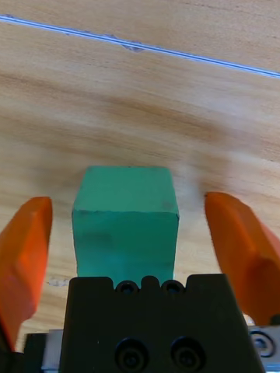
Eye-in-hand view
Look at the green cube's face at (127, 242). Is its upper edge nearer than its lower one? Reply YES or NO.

YES

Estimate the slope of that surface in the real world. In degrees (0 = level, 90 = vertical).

4 degrees

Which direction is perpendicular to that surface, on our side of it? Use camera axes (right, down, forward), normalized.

[0.01, 0.40, -0.92]

